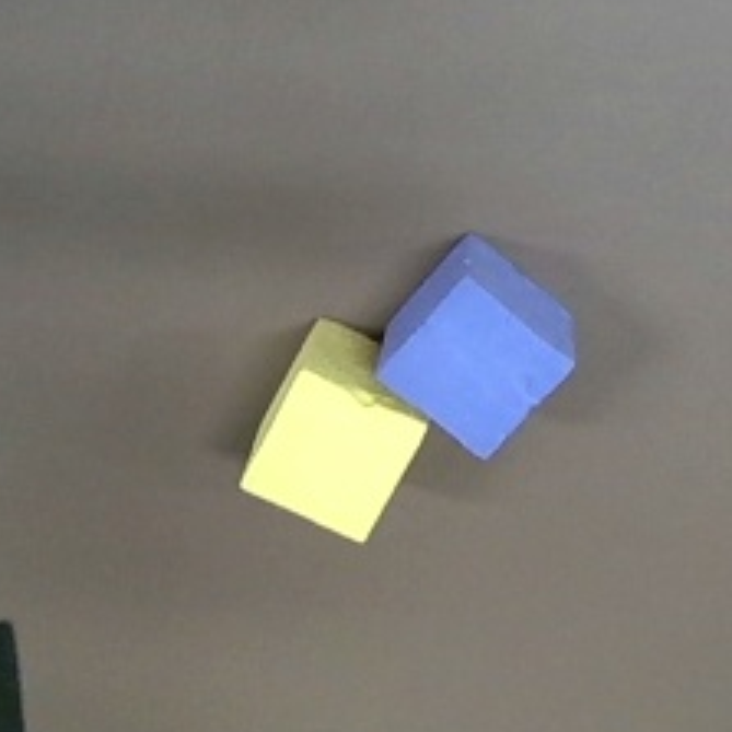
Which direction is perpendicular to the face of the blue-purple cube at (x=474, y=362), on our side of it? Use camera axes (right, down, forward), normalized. (-0.08, 0.40, -0.91)
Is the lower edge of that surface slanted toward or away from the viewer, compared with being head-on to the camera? away from the viewer
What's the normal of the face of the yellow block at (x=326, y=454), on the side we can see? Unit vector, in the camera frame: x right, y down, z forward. (-0.09, 0.37, -0.92)
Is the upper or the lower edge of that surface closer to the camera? the upper edge
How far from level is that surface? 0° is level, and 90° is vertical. 2°
